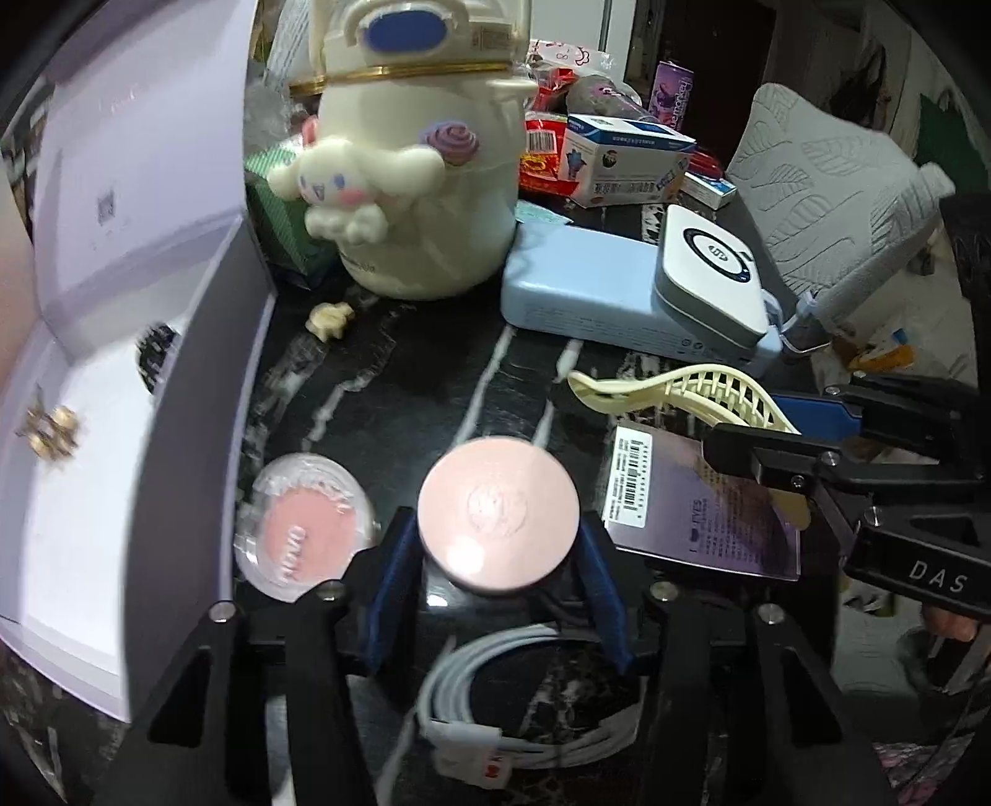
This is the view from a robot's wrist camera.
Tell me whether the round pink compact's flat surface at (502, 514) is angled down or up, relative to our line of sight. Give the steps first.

Normal (right, down, forward): [0.02, -0.59, -0.81]
Result: up

